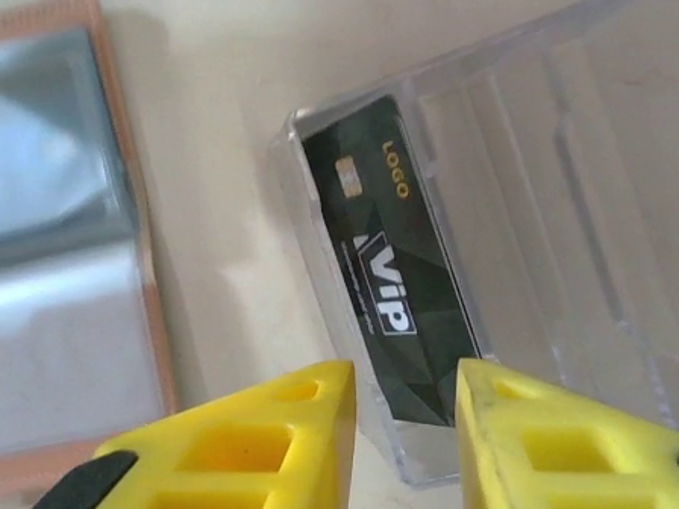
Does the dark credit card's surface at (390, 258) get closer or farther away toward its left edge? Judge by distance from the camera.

farther away

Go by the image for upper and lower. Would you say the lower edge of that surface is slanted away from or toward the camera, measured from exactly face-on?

away

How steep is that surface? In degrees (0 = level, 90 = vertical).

27 deg

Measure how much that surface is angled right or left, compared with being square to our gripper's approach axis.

left by 31 deg

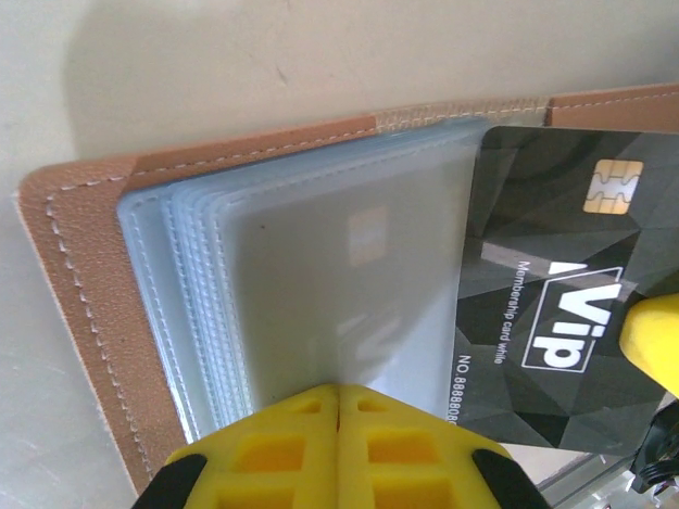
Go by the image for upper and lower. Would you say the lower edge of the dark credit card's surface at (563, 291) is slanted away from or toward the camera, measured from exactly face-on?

away

